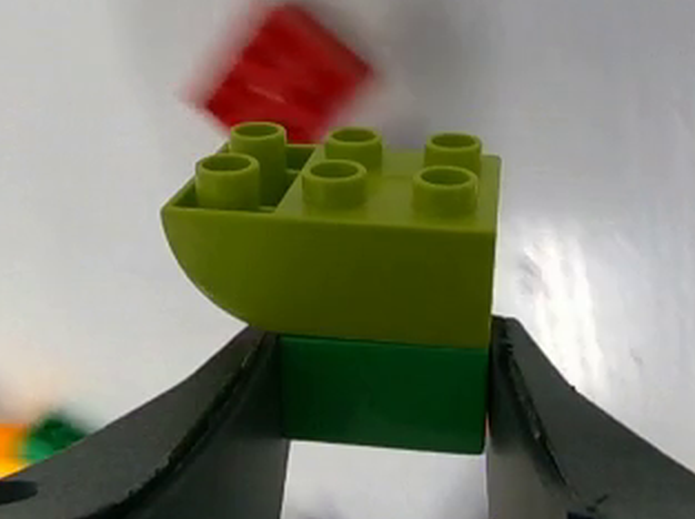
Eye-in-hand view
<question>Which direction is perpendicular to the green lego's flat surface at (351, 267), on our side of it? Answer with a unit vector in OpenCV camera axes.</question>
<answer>[-0.14, 0.48, -0.86]</answer>
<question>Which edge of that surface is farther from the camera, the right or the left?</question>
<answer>Left.</answer>
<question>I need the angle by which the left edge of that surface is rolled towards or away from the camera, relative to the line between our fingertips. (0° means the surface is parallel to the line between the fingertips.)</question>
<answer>Away by 3°.</answer>
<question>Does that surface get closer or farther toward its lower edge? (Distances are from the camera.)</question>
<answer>Farther.</answer>
